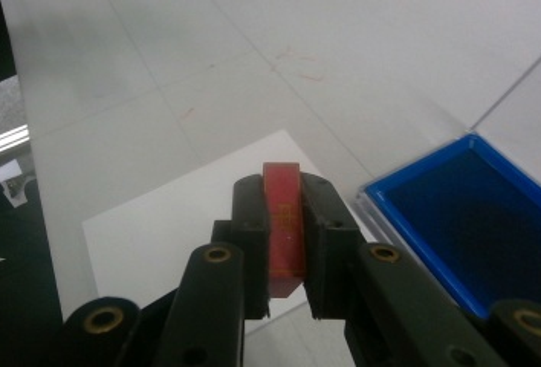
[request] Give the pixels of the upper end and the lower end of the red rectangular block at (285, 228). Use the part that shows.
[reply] (283, 162) and (288, 297)
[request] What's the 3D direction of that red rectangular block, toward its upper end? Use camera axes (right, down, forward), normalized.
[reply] x=-0.01, y=-0.86, z=0.51
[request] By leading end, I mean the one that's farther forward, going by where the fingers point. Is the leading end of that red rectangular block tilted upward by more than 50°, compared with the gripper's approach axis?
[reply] No.
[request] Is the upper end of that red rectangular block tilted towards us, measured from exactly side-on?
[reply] No.
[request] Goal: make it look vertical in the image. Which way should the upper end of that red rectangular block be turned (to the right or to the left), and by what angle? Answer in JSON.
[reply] {"turn": "right", "degrees": 2}
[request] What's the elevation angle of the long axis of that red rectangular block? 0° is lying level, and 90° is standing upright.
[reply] 2°.
